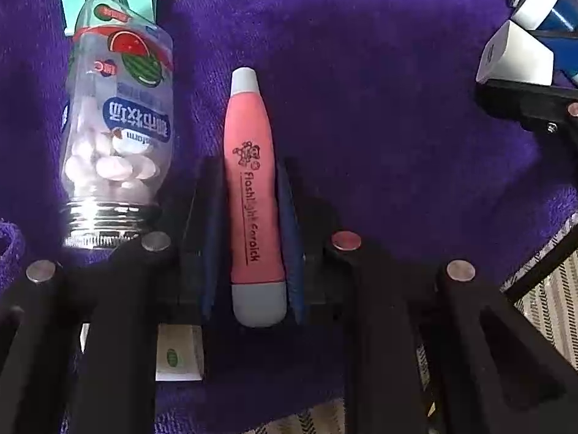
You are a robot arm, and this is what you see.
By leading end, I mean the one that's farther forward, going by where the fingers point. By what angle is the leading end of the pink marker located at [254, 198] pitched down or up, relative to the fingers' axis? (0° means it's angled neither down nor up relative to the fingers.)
44 degrees up

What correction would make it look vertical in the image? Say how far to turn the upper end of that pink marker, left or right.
turn it 4 degrees right

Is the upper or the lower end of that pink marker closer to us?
lower

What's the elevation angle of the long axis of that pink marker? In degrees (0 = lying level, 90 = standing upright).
1 degree

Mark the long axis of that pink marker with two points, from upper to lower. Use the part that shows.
[245, 67] and [263, 327]

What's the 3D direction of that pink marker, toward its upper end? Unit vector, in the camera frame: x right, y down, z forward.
[-0.10, -0.98, 0.15]

